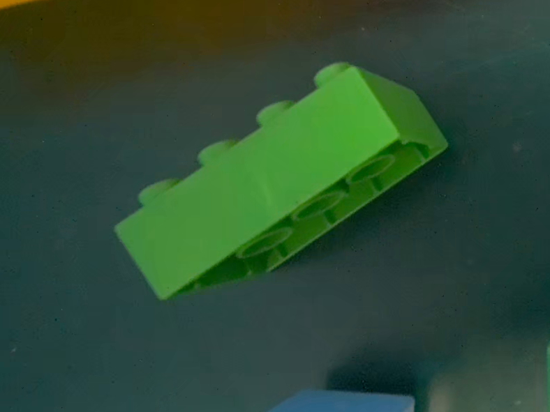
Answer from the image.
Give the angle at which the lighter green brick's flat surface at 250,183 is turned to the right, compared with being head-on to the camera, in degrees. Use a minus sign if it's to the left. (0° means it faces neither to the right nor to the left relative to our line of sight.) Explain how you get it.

Normal (right, down, forward): (-0.57, 0.12, -0.82)
Result: -36

